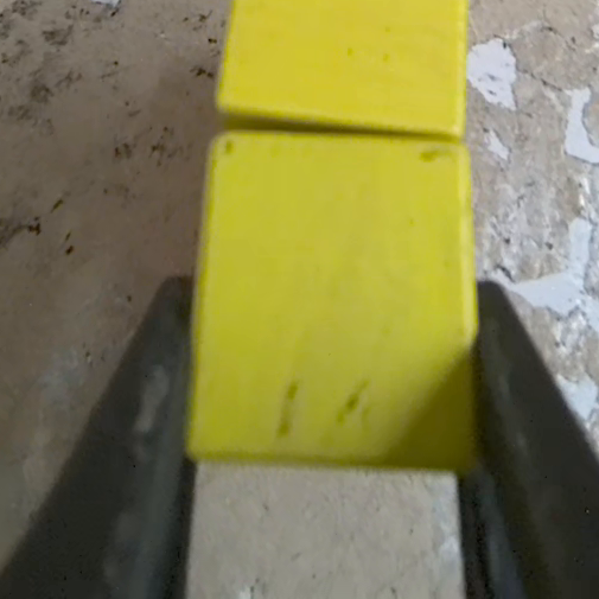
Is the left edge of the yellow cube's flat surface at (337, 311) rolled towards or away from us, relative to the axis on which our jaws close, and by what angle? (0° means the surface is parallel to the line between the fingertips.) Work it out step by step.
Normal (right, down, forward): x=0.02, y=0.00, z=-1.00
Line between the fingertips: x=1.00, y=0.00, z=-0.02
Result: 3° towards us.
